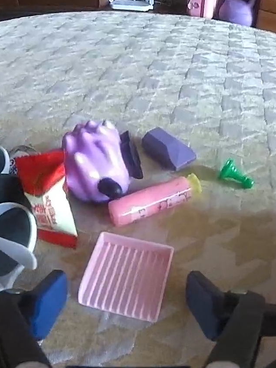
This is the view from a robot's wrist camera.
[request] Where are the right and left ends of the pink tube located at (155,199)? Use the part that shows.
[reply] (199,181) and (110,217)
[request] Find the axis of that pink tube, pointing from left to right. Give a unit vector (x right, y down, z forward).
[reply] x=0.87, y=-0.32, z=0.38
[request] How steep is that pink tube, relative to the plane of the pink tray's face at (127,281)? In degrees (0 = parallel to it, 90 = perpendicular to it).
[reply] 3 deg
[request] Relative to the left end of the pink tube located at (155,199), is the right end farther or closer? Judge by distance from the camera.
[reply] farther
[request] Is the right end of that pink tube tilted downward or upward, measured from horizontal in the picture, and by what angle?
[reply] up by 22 deg
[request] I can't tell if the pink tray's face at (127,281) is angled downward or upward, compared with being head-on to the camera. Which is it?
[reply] up
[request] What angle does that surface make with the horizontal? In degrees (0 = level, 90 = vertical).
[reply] 8 deg
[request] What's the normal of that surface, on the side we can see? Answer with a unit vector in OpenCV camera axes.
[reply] x=0.06, y=-0.60, z=-0.80
